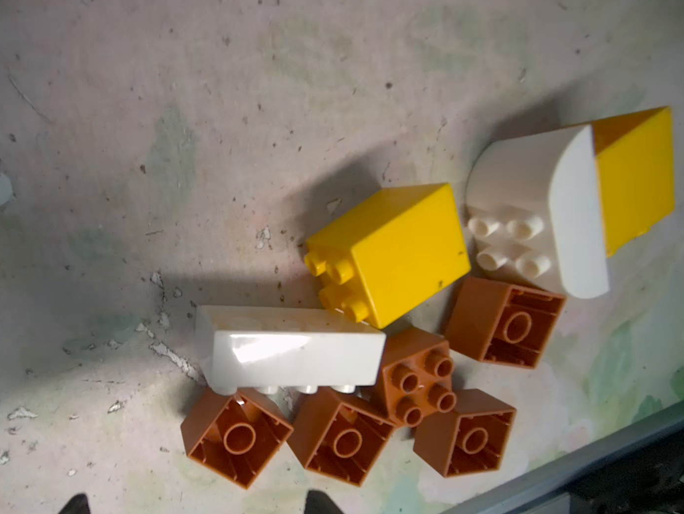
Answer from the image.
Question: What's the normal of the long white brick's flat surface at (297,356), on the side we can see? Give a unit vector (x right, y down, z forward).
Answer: x=0.52, y=0.19, z=-0.83

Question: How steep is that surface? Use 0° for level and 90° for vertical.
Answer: 2°

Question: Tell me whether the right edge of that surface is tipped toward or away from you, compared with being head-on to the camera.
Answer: away from me

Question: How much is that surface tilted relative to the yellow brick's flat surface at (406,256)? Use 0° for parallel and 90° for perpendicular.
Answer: 2°

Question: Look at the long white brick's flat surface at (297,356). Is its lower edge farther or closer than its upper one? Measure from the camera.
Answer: farther

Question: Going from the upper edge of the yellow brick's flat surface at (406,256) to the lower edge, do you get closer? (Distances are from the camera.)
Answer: no

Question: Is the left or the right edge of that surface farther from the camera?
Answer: the right edge

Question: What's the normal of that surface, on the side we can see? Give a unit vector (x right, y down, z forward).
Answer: x=0.53, y=0.16, z=-0.83

